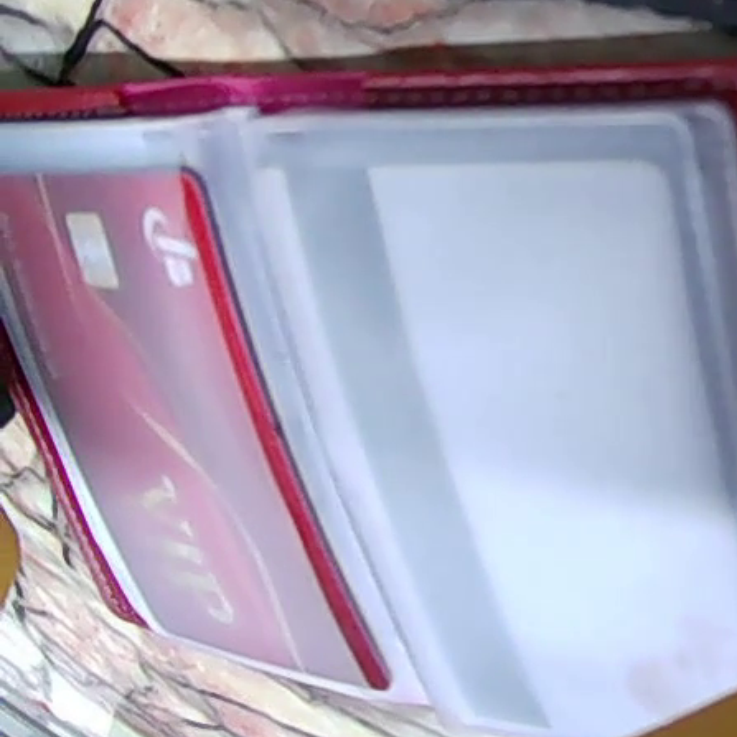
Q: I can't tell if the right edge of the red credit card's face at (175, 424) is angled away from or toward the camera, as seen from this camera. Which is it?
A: toward
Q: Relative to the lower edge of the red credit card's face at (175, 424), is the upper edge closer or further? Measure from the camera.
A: closer
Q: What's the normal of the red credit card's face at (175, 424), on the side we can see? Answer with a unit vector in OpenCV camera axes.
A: x=-0.52, y=0.48, z=-0.71
